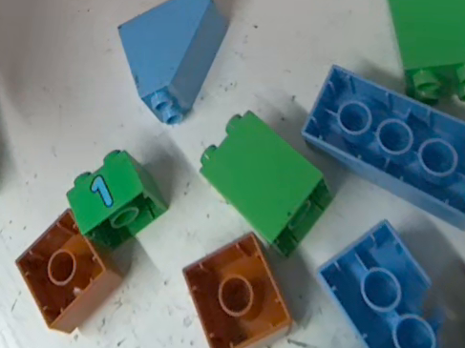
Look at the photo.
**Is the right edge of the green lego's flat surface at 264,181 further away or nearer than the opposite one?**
Nearer.

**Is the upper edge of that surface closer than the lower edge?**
No.

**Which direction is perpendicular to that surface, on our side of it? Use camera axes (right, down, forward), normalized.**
x=-0.23, y=-0.28, z=-0.93

